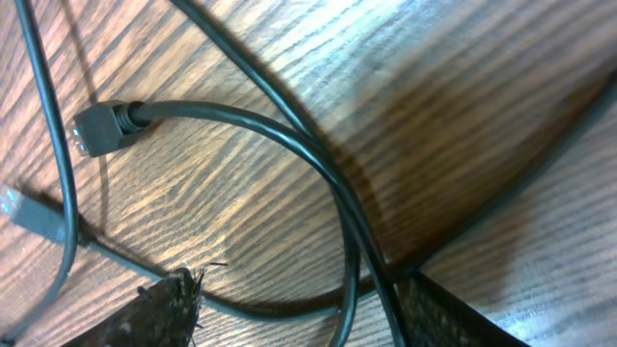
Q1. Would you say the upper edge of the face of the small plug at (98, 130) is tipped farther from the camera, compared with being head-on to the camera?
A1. Nope.

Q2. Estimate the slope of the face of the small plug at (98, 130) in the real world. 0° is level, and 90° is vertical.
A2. 4°.

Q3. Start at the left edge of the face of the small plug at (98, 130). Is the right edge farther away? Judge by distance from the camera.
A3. Nope.

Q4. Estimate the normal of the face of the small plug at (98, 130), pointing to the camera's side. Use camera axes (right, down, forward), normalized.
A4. x=-0.34, y=0.32, z=-0.88

